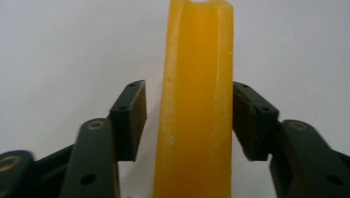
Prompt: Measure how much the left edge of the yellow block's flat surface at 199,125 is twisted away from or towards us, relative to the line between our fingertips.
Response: 1 degree towards

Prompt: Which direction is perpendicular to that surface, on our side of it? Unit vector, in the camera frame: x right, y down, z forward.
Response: [0.02, -0.23, -0.97]

